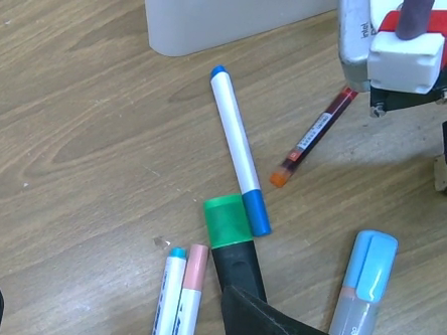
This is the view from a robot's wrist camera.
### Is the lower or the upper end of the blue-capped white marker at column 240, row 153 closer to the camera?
The lower end.

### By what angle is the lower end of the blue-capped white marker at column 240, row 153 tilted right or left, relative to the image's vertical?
16° right.

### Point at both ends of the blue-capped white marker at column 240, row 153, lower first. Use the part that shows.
column 263, row 235 and column 216, row 66

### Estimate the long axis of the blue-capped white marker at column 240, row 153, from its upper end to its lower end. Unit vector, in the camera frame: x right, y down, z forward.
(0.26, 0.92, -0.28)

